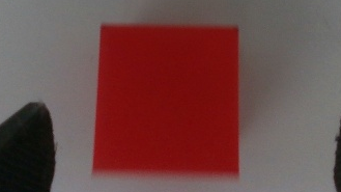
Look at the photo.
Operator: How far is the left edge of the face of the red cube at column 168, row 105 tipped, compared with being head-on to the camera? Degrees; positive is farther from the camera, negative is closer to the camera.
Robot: 0
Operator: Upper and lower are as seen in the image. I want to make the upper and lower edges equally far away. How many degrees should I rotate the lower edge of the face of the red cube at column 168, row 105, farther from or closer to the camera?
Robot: turn it 1 degree farther from the camera
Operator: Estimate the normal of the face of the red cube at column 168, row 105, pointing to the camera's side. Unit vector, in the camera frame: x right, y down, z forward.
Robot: [0.00, -0.03, -1.00]
